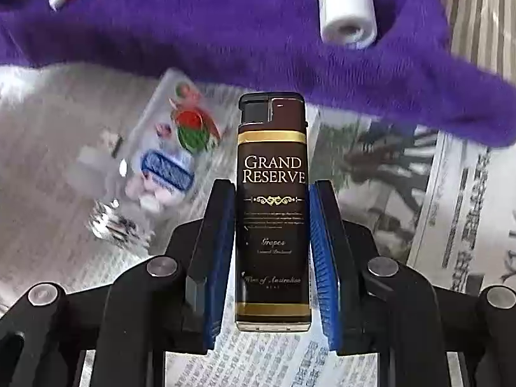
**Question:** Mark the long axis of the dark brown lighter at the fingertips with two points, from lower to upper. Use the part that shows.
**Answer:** (273, 332) and (272, 92)

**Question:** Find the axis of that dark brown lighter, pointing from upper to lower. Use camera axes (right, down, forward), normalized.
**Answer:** x=-0.01, y=0.98, z=-0.21

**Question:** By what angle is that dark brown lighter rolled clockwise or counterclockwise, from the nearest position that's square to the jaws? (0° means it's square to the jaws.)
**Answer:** 0°

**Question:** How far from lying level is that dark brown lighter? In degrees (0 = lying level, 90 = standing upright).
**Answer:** 5°

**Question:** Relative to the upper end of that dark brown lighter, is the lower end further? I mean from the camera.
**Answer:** No

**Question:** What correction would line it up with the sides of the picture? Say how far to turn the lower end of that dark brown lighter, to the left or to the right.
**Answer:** 0°

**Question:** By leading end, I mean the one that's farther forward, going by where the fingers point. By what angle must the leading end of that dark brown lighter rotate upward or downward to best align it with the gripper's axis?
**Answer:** Turn it down by 48°

